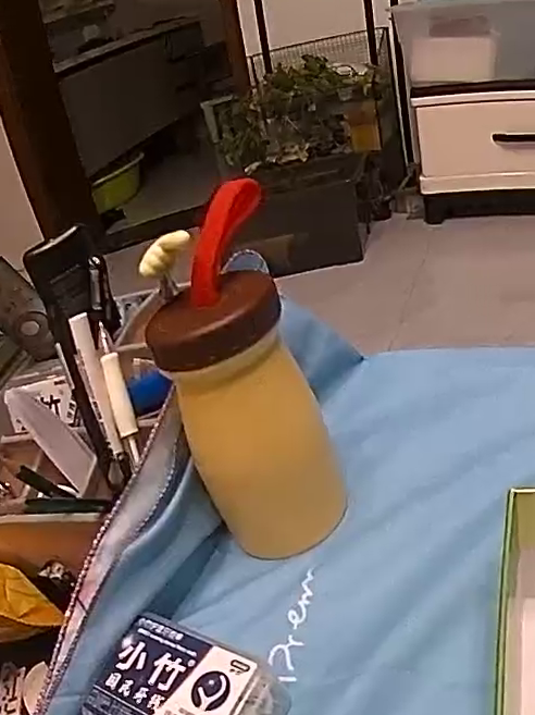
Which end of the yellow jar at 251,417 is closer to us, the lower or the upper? the upper end
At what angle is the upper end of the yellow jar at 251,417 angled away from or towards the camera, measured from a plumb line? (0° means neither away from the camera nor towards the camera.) 3 deg away from the camera
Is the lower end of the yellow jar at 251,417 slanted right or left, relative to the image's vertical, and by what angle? 20 deg right
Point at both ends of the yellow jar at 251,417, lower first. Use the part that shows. 302,552 and 206,282
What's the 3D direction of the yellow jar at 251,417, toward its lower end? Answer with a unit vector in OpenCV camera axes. (0.29, 0.85, 0.44)
